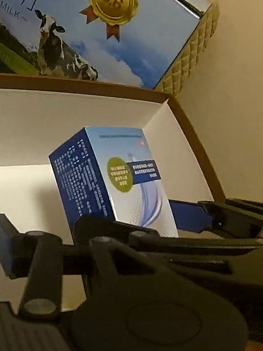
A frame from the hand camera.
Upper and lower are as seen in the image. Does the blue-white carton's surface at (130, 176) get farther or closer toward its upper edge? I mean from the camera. Farther.
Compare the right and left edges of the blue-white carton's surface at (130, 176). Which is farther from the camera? The right edge.
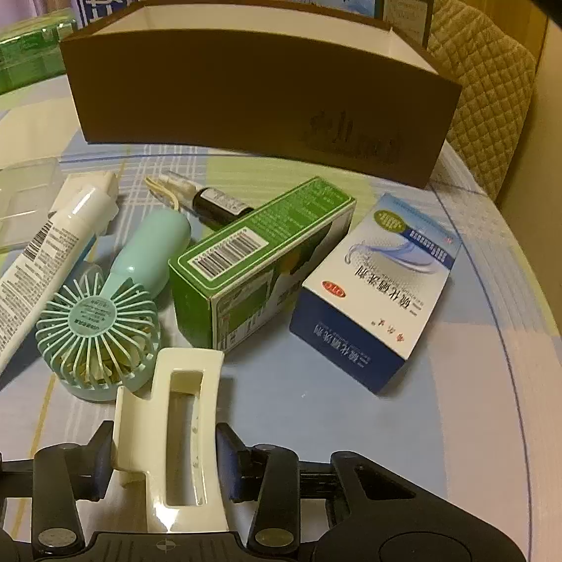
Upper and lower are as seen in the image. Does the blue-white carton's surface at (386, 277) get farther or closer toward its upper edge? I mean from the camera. Farther.
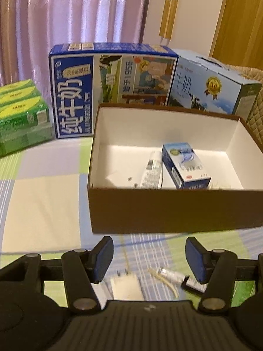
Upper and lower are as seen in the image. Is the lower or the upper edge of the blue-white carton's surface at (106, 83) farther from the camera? The lower edge.
